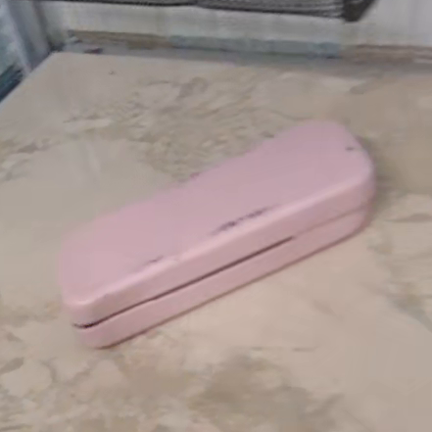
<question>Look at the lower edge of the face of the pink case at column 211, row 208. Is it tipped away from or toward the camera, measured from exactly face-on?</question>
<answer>Toward.</answer>
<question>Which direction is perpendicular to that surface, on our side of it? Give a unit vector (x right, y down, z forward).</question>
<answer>[-0.22, -0.81, -0.54]</answer>
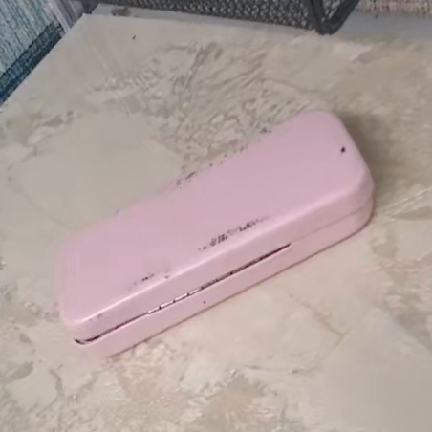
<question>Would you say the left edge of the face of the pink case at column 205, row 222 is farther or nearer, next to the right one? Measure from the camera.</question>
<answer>Farther.</answer>
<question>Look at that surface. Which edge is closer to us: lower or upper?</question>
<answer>Lower.</answer>
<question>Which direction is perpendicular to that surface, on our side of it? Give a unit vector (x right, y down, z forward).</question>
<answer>[-0.36, -0.67, -0.64]</answer>
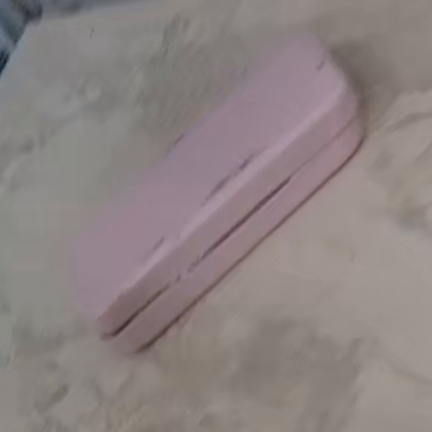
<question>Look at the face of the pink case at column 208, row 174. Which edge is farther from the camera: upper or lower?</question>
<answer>Upper.</answer>
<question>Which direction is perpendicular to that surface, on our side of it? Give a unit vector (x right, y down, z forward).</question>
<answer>[-0.53, -0.66, -0.54]</answer>
